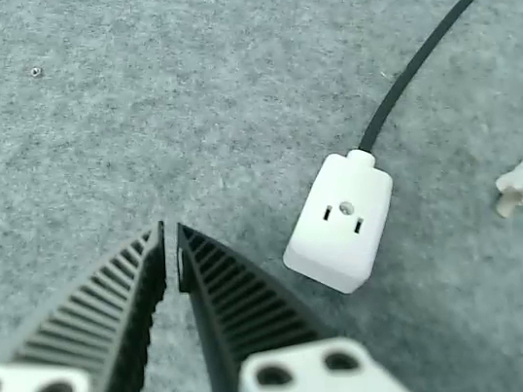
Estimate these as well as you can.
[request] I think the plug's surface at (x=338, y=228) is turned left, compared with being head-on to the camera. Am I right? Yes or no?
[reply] no
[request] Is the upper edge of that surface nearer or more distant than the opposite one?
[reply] more distant
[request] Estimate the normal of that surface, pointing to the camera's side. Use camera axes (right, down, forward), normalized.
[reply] [0.12, -0.46, -0.88]
